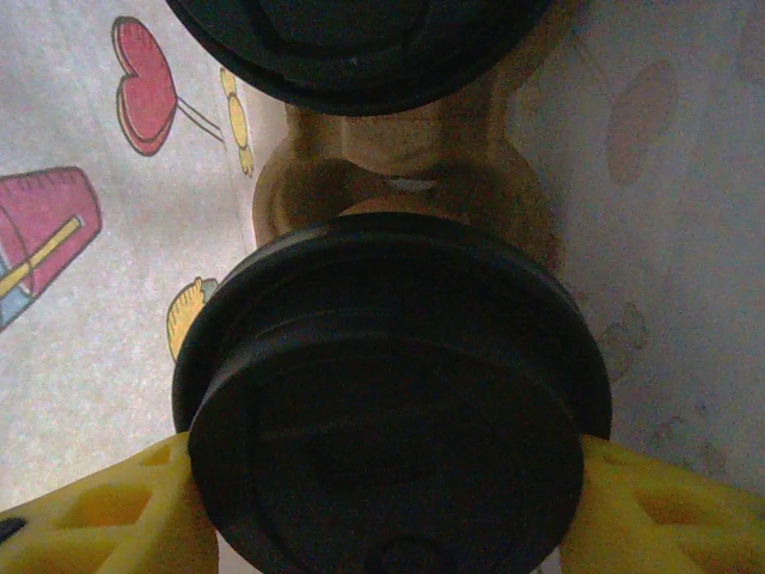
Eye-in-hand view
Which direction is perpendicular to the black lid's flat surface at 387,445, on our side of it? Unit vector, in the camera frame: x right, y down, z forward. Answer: (-0.04, 0.40, -0.91)
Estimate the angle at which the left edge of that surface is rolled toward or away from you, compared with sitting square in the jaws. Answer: 2° away
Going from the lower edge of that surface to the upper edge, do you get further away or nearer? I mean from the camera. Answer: nearer
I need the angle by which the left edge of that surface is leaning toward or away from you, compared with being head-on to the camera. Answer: 3° away
